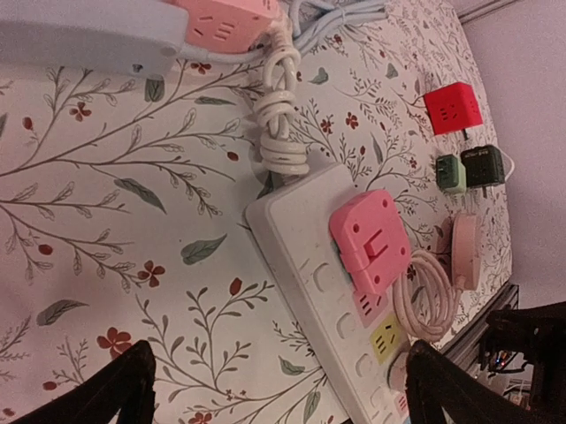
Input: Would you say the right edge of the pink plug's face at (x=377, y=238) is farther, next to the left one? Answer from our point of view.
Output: Yes
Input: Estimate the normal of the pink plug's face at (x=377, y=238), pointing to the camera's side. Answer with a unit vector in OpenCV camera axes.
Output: (0.53, -0.10, -0.84)
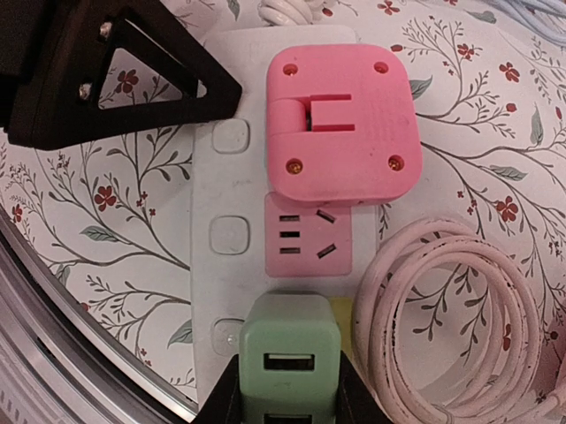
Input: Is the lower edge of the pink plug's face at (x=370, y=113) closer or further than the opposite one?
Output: Closer
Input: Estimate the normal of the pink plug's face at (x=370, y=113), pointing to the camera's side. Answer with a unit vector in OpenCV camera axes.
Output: (-0.10, -0.13, -0.99)
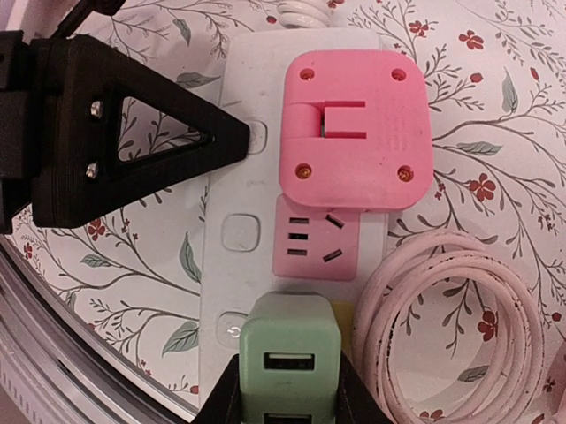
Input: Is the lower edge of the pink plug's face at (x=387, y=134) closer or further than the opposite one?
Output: Closer
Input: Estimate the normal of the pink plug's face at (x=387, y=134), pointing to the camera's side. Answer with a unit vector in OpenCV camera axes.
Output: (-0.21, -0.12, -0.97)
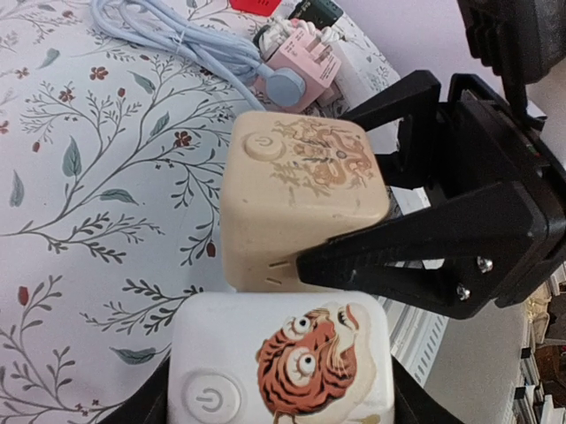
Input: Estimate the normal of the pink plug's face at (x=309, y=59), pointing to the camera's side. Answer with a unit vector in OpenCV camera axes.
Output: (0.51, -0.23, -0.83)
